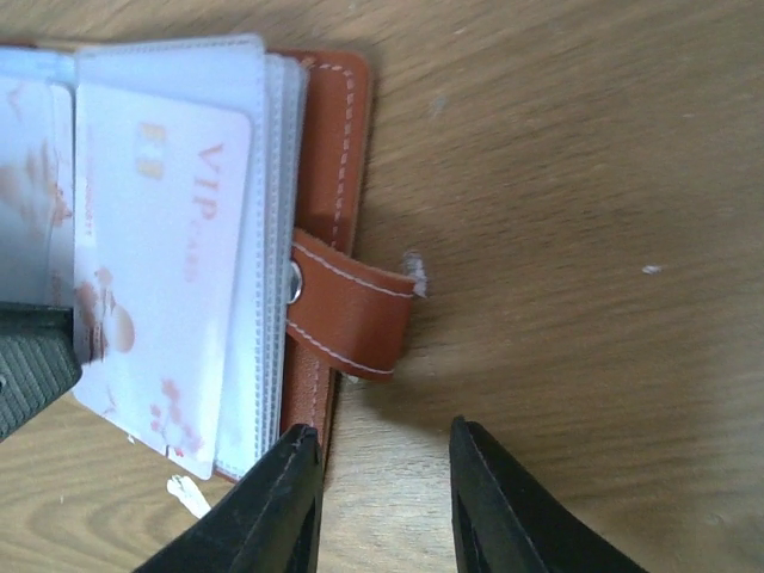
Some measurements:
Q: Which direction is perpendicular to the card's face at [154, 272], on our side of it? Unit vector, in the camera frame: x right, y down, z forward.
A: [-0.43, 0.17, -0.89]
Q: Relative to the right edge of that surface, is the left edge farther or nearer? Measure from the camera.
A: farther
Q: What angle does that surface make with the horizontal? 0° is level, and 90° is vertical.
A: 2°
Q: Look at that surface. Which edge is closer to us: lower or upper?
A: upper
